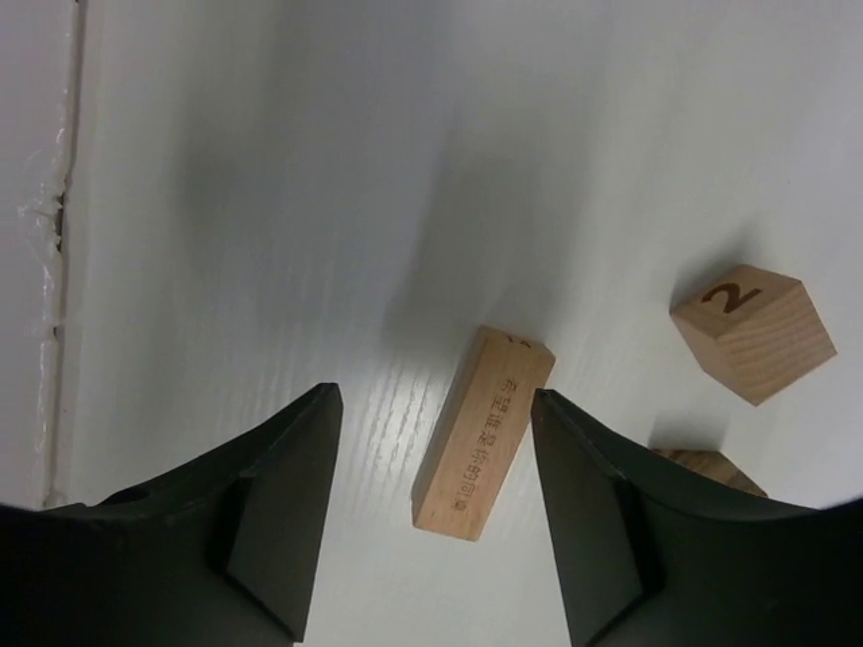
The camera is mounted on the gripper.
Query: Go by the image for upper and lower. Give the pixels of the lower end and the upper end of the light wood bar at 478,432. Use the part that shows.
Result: 436,537 and 517,333
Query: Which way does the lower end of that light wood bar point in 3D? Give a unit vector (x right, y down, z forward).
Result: [-0.32, 0.92, 0.24]
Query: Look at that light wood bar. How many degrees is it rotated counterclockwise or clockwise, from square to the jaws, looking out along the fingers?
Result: 23 degrees clockwise
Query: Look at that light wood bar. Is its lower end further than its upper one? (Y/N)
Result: Y
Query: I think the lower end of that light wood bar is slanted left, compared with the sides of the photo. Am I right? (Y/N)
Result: Y
